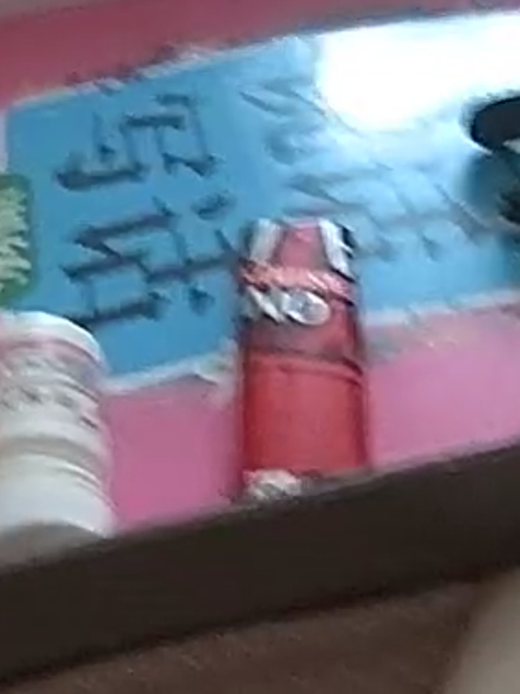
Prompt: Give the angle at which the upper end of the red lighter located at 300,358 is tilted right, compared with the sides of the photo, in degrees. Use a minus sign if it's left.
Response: -3

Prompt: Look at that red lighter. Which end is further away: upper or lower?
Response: The upper end.

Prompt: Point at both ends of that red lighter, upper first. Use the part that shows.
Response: 294,219 and 307,497

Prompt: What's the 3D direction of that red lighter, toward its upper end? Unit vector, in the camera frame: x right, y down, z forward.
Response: [-0.01, -0.71, 0.70]

